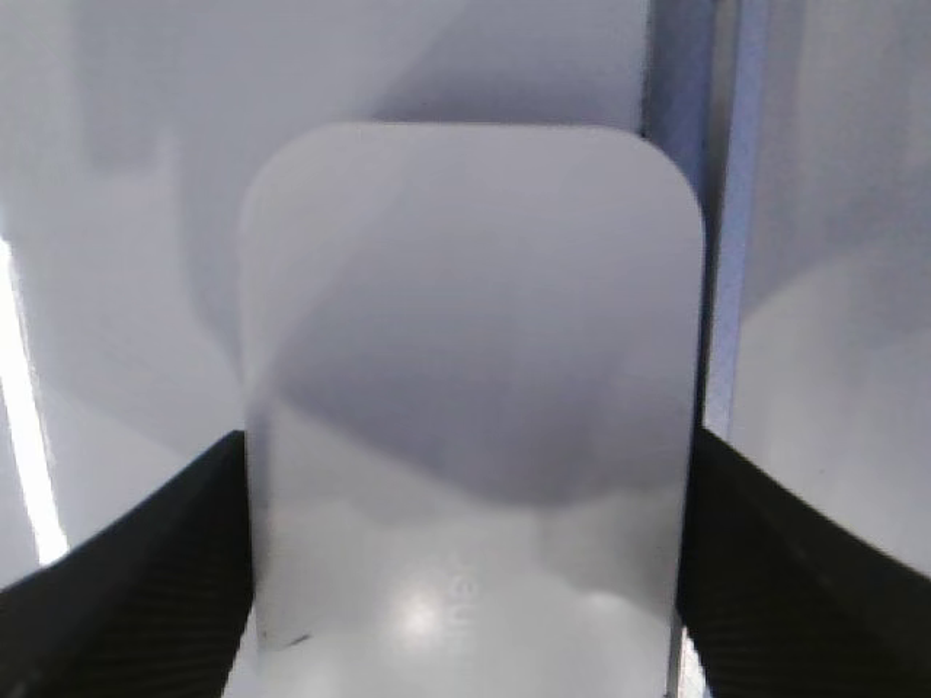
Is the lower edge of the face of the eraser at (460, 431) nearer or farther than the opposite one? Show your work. Normal (right, down, forward): (0.05, 0.23, -0.97)
Result: Farther.
